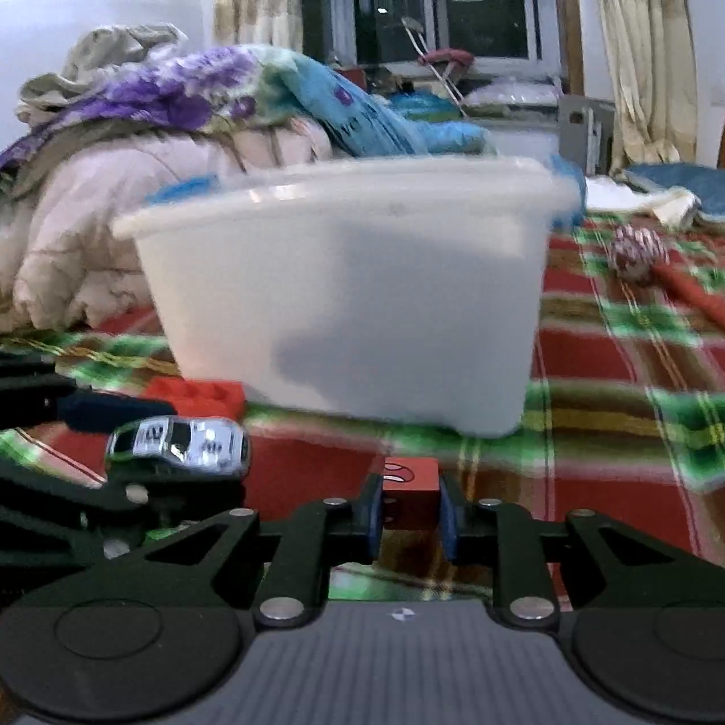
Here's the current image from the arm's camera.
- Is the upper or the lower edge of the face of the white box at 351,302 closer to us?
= upper
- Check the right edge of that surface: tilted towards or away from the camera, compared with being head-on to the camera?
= towards
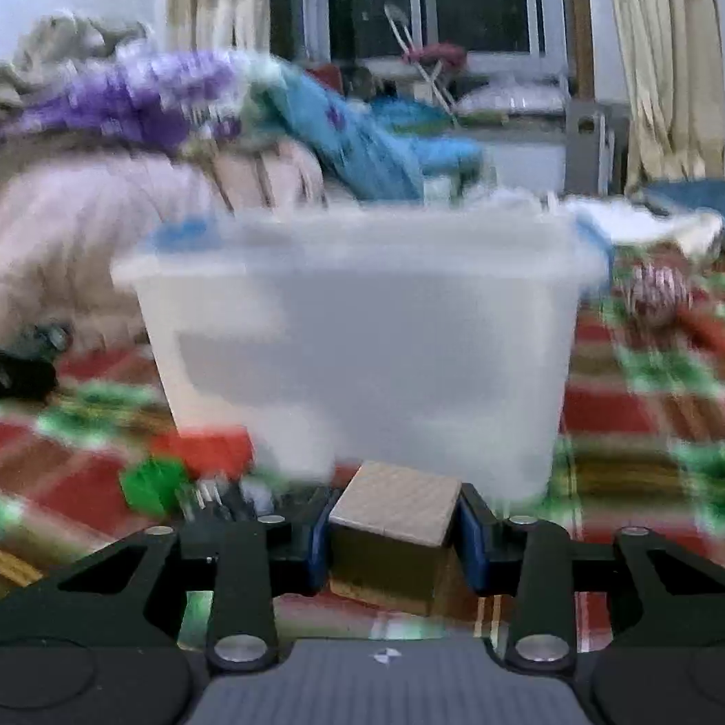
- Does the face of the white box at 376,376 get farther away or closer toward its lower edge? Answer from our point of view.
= farther away
